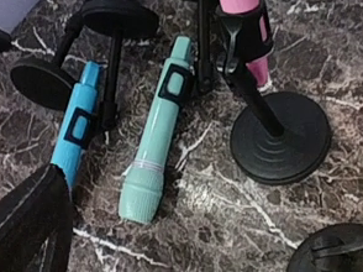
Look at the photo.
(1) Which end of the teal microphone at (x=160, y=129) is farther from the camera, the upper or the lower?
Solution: the upper end
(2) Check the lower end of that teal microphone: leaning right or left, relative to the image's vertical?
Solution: left
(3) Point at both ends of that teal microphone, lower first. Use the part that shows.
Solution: (x=134, y=221) and (x=187, y=37)
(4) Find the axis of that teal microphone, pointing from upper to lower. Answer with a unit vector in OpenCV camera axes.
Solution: [-0.25, 0.94, -0.23]
